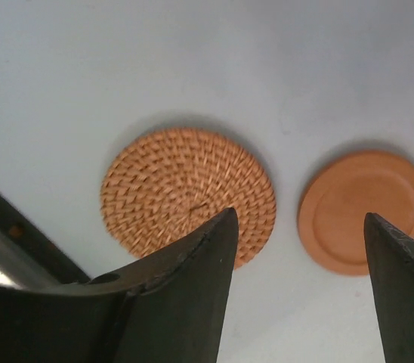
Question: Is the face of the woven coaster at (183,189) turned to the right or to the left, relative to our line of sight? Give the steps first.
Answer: Normal (right, down, forward): x=-0.12, y=0.36, z=-0.92
Result: to the left

